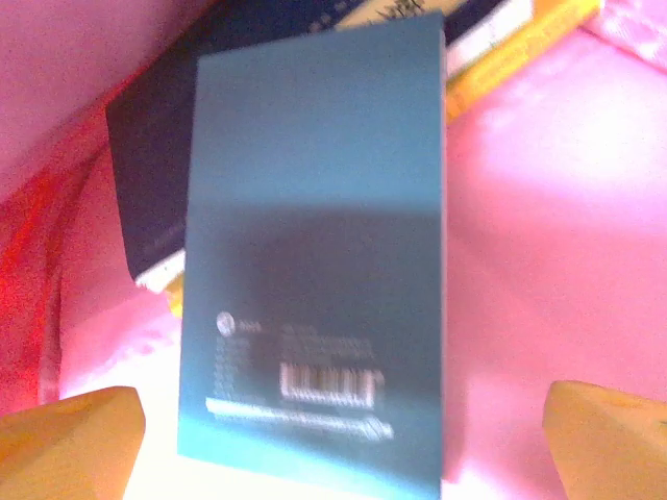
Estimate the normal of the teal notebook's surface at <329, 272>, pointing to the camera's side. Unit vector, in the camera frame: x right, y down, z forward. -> (-0.34, -0.11, -0.93)
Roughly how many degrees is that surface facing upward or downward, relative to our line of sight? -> up by 4 degrees
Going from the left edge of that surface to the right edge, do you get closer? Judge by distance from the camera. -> yep
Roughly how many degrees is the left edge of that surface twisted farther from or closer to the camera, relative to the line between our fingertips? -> farther by 19 degrees
